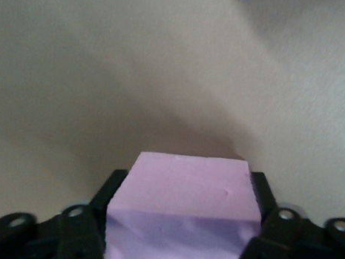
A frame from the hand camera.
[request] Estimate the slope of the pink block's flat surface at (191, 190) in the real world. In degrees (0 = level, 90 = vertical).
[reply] 89°
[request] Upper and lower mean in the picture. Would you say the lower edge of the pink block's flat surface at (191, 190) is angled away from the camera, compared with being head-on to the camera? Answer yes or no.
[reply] no
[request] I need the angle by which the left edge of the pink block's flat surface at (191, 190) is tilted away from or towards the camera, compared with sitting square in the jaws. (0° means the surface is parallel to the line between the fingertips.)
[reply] 5° towards the camera
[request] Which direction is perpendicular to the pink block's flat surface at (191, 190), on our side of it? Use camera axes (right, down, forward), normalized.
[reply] x=0.03, y=-0.94, z=-0.33
